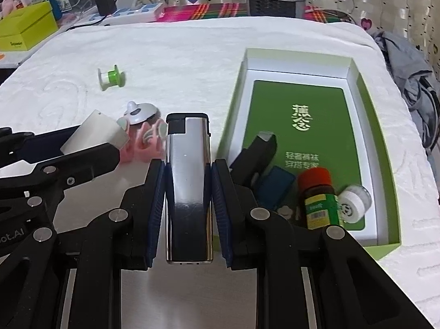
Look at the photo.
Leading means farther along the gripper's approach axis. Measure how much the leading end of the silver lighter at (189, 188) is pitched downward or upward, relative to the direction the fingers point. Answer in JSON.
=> {"direction": "up", "degrees": 48}
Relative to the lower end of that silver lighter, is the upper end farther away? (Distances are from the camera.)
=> yes
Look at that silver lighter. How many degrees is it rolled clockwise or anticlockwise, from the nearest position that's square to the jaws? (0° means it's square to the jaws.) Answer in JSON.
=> {"direction": "none", "degrees": 0}
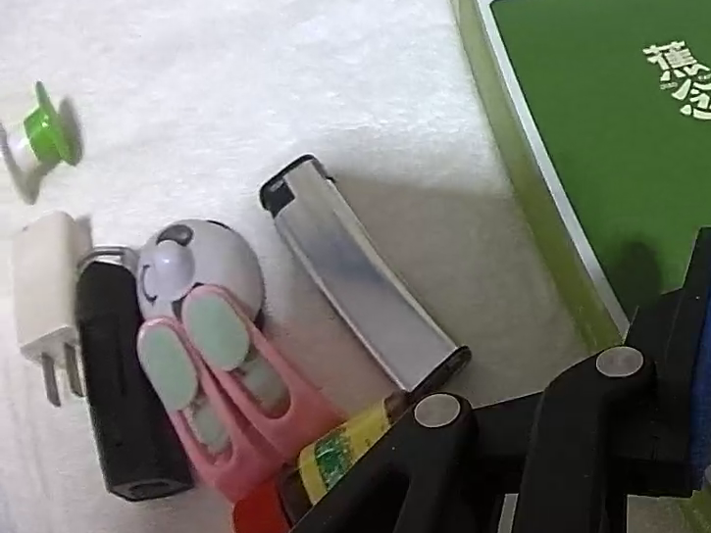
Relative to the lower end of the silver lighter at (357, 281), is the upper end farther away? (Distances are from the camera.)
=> yes
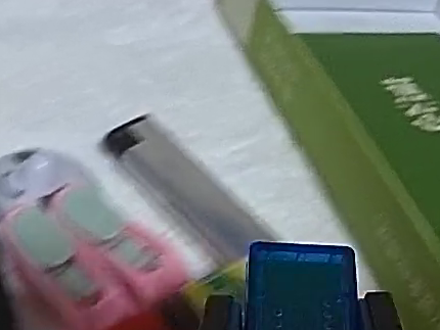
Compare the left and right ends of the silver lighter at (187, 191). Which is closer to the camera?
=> right
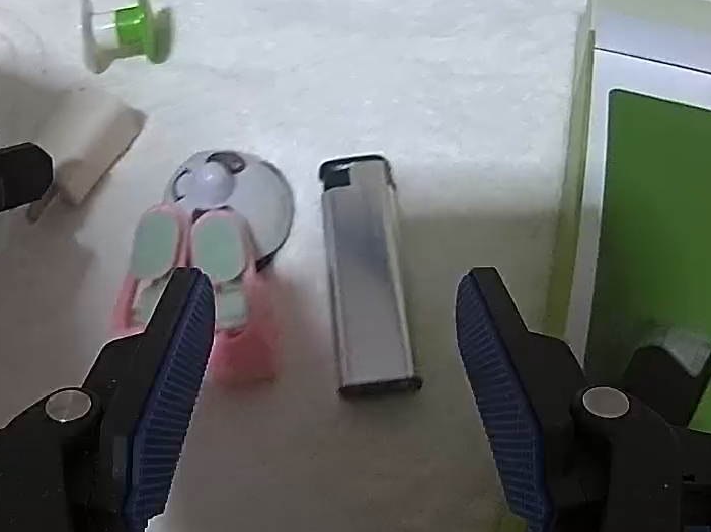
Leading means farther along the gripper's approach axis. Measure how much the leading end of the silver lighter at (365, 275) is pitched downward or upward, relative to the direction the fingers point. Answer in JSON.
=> {"direction": "up", "degrees": 33}
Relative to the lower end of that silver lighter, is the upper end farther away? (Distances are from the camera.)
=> yes
